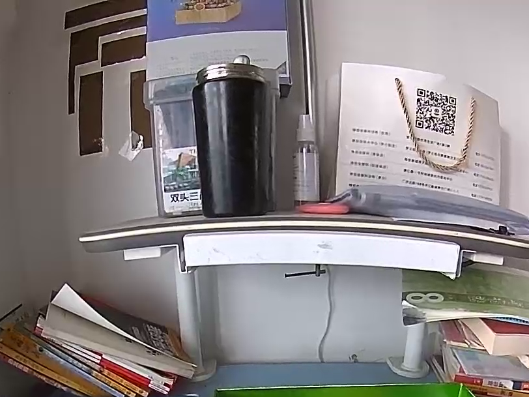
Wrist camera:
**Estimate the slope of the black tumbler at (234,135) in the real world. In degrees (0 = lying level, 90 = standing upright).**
86°.

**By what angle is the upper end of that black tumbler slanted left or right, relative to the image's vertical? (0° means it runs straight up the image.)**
Left by 5°.

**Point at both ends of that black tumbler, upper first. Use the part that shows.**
(227,57) and (240,216)

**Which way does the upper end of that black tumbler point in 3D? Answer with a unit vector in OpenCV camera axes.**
(-0.06, -1.00, -0.07)

